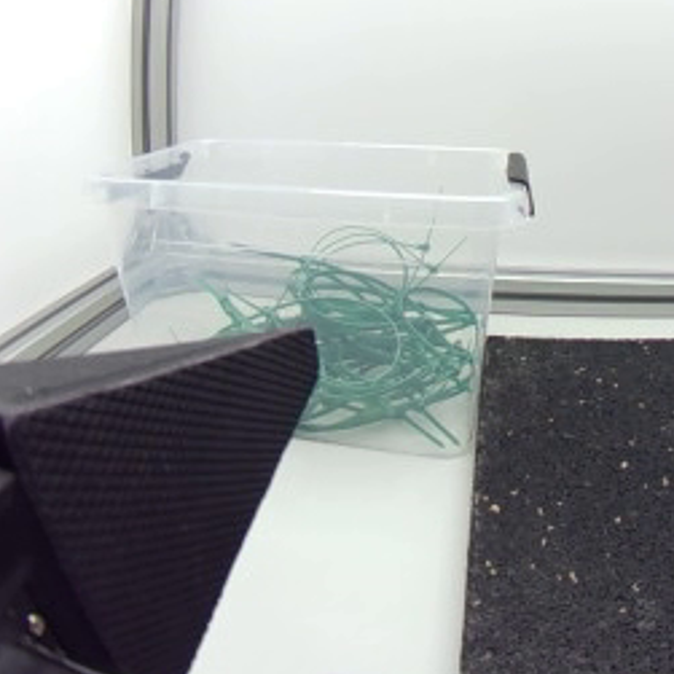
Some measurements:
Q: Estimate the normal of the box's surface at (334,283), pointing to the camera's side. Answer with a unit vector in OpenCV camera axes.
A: [-0.28, 0.55, -0.79]
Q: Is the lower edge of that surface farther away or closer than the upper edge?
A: Farther away.
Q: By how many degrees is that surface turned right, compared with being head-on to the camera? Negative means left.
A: -19
